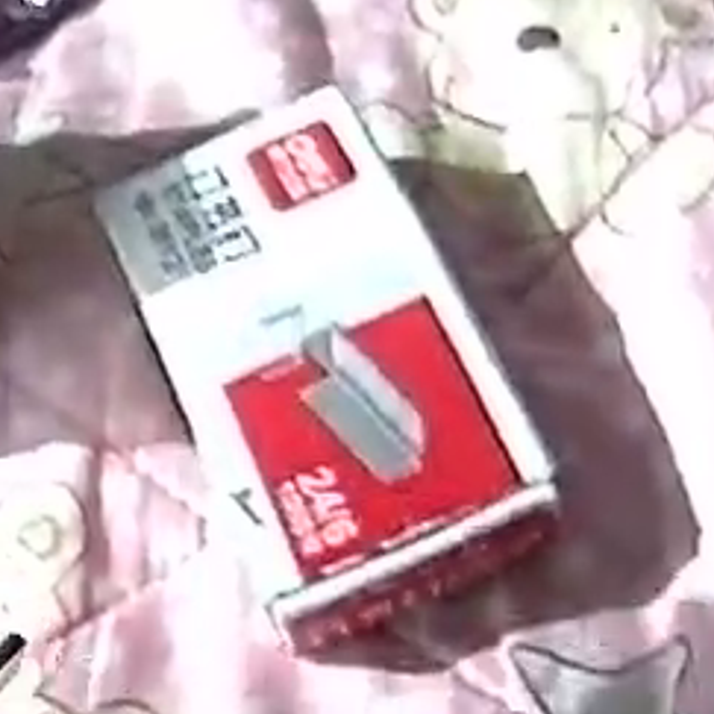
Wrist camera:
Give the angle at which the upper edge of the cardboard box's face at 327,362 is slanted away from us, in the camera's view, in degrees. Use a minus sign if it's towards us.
37
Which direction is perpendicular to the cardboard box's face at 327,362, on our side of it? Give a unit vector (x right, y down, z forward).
(-0.18, -0.59, -0.79)
